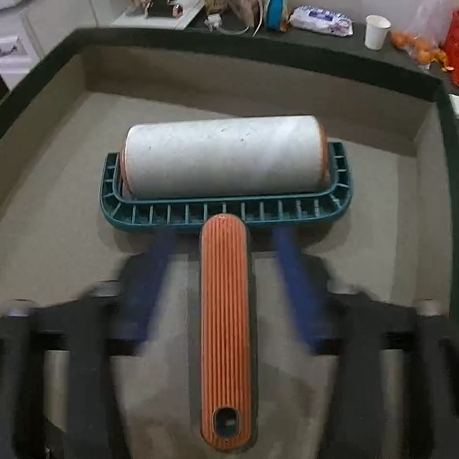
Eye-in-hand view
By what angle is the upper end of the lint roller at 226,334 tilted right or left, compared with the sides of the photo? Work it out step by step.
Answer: Ends: upper 224,214; lower 227,451
Result: Left by 1 degree.
